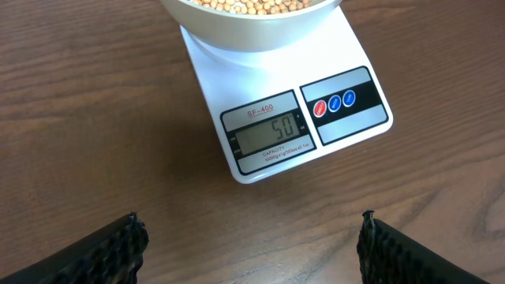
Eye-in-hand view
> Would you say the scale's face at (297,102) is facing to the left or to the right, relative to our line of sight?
Right
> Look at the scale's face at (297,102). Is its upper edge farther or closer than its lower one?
Farther
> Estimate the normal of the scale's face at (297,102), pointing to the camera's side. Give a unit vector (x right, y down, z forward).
(0.08, -0.15, -0.99)
